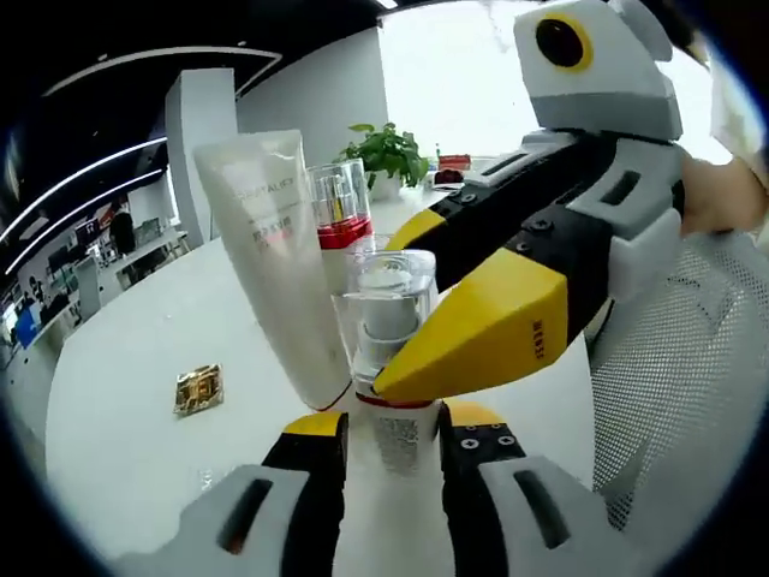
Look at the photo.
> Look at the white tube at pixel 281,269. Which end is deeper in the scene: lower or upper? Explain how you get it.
Ends: upper 248,129; lower 336,404
Axis, lower to upper (right, down, forward): [-0.16, -0.88, -0.44]
Result: lower
